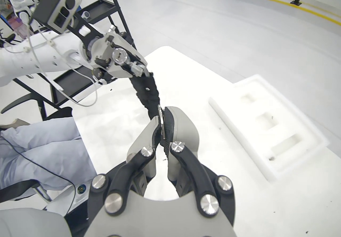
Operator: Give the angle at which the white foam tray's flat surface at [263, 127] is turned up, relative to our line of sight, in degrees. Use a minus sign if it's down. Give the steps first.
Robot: Normal (right, down, forward): [-0.16, -0.44, -0.88]
Result: 25
